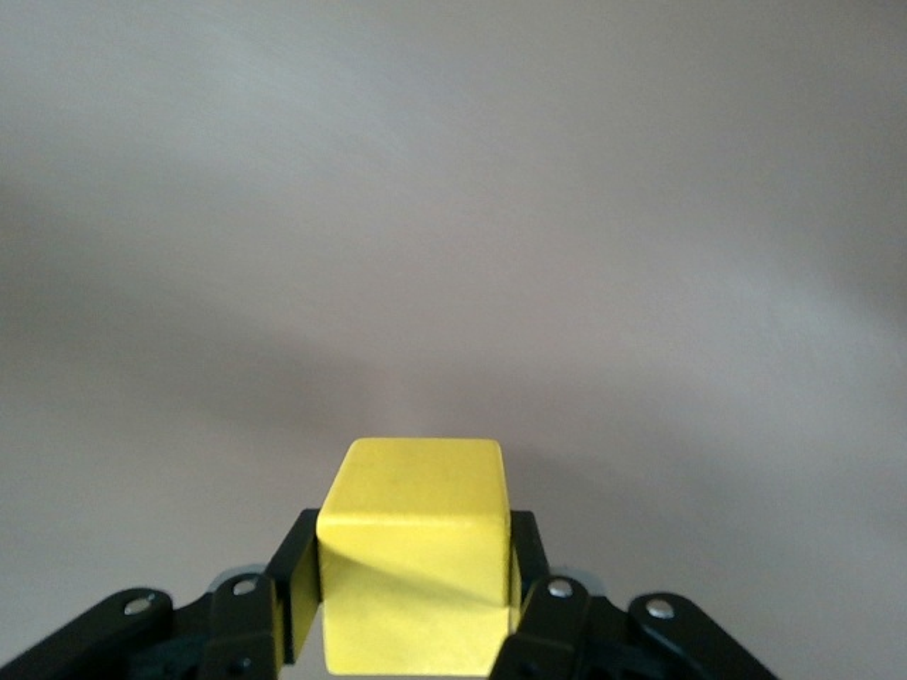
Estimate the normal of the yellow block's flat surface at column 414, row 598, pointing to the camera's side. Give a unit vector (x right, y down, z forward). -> x=-0.04, y=0.19, z=-0.98
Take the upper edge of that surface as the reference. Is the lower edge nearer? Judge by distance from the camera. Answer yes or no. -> No.
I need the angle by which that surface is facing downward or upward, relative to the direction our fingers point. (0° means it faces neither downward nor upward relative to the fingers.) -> Down by 5 degrees.
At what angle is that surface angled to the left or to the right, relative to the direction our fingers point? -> Left by 2 degrees.
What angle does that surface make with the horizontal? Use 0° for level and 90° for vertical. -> 2 degrees.
